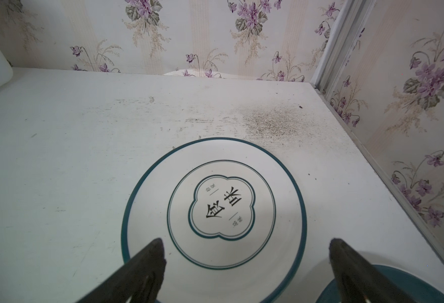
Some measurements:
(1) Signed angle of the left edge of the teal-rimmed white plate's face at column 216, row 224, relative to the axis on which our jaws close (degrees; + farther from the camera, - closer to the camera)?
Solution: -6
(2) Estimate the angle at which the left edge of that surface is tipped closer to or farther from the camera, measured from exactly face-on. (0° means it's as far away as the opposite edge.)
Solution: 2° farther
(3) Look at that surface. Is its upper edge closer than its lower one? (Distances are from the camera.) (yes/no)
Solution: no
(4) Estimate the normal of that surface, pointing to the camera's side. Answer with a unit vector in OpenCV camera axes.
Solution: x=0.00, y=-0.68, z=-0.74
